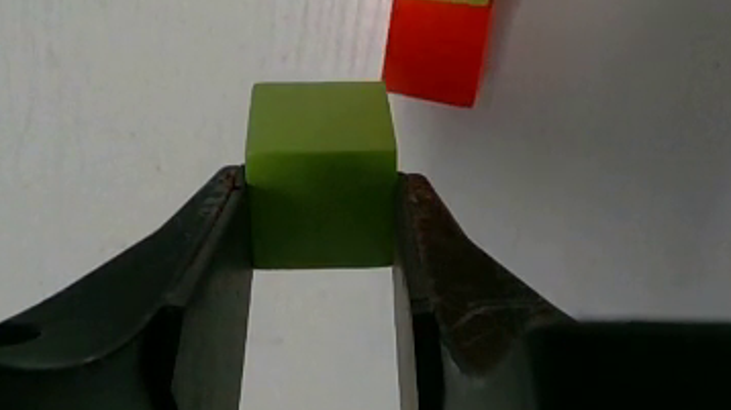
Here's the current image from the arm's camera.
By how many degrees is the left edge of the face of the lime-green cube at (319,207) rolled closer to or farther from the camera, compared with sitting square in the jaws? 2° closer to the camera
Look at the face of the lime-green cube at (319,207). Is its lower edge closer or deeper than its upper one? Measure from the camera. Deeper
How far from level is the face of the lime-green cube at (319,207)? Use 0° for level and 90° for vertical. 16°
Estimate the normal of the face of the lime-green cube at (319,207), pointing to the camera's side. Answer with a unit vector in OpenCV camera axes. (0.04, 0.53, -0.85)
